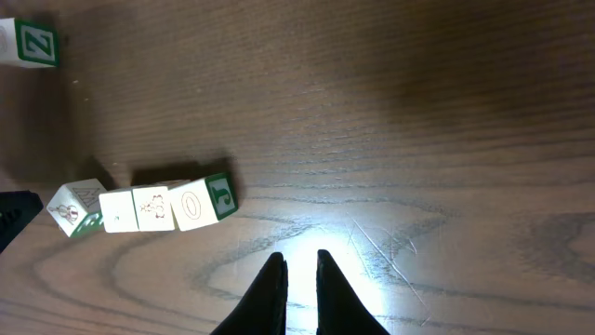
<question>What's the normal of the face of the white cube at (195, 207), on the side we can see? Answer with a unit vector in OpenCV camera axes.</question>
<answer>(-0.25, 0.15, -0.96)</answer>
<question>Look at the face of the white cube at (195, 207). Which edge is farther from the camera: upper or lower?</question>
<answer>the lower edge</answer>
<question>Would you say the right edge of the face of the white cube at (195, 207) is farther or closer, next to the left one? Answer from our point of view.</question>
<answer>closer</answer>
